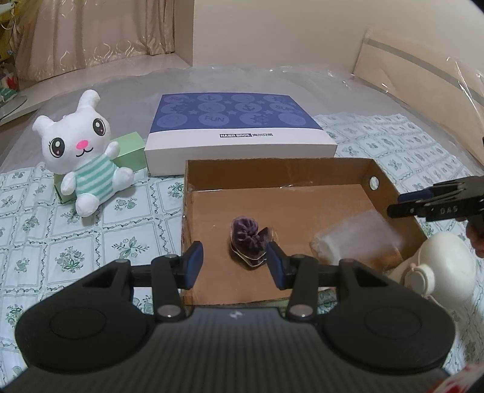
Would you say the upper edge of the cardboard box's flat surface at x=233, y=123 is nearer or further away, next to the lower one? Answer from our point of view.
further away

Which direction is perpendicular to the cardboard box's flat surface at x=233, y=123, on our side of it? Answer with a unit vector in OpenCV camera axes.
x=0.09, y=-0.70, z=-0.71

